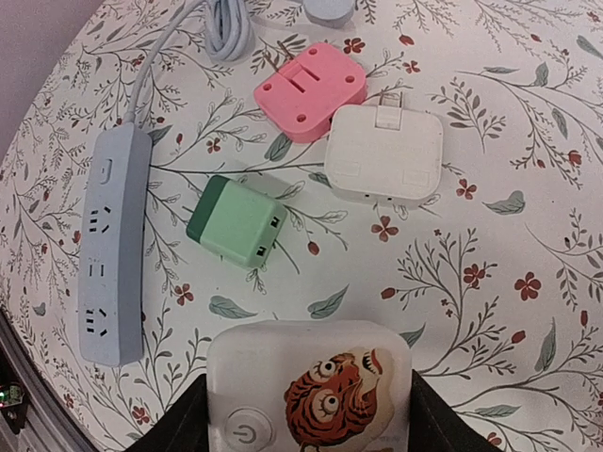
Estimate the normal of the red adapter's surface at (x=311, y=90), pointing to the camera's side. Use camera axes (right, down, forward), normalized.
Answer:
x=-0.23, y=-0.19, z=-0.95
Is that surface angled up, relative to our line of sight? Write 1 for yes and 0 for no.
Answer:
1
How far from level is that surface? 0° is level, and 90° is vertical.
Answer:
1 degree.
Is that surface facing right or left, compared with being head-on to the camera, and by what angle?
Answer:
Left by 14 degrees.
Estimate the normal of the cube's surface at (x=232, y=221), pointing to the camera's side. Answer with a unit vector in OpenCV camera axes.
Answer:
x=-0.18, y=-0.16, z=-0.97
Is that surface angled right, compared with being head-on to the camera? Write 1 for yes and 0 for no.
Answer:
0
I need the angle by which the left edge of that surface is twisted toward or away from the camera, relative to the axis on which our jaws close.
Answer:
Away by 10 degrees.
